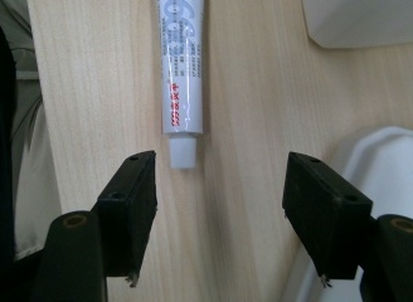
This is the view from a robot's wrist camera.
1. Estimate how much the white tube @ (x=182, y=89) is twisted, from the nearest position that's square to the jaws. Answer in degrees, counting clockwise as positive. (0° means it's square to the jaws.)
-2
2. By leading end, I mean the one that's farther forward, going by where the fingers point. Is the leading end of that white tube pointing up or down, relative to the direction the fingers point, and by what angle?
up by 70 degrees
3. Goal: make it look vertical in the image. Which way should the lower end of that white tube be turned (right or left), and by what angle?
turn it left by 1 degree
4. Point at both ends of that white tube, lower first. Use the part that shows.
(x=184, y=168) and (x=179, y=0)
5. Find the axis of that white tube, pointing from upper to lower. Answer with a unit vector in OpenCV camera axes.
(0.03, 1.00, -0.03)
